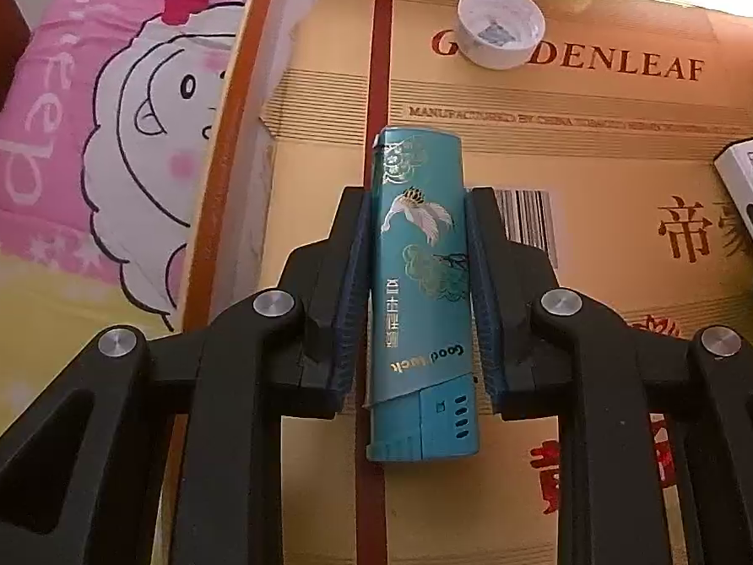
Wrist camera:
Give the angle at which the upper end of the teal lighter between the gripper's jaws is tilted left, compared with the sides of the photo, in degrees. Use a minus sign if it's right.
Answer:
1
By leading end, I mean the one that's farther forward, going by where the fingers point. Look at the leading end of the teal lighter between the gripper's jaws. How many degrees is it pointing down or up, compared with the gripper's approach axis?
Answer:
Up by 43°.
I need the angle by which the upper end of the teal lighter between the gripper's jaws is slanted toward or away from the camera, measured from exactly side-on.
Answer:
Away from the camera by 7°.
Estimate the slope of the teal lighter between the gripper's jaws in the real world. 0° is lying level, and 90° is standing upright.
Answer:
7°.
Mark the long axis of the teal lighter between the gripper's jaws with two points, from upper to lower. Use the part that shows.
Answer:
<417, 126> and <422, 464>
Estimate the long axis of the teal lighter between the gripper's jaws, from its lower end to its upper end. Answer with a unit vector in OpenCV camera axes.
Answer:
(0.02, -0.99, 0.13)
